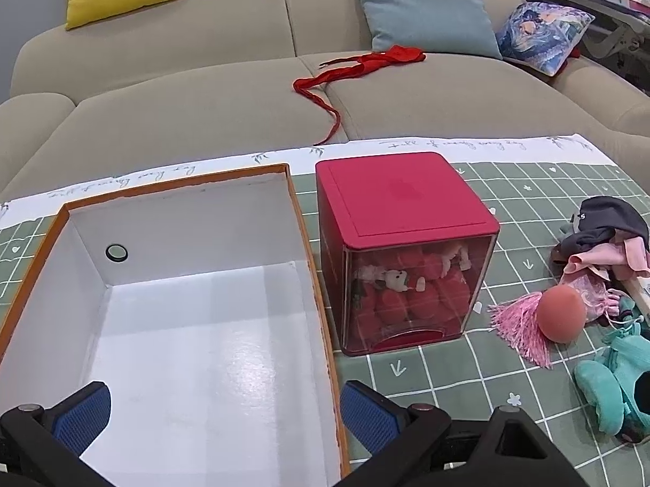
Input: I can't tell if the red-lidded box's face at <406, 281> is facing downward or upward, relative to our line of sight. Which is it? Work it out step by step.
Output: Normal (right, down, forward): [0.20, 0.60, -0.77]
Result: Downward
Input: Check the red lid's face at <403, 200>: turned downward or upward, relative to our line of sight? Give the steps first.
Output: Normal (right, down, forward): [-0.01, -0.77, -0.64]
Result: Upward
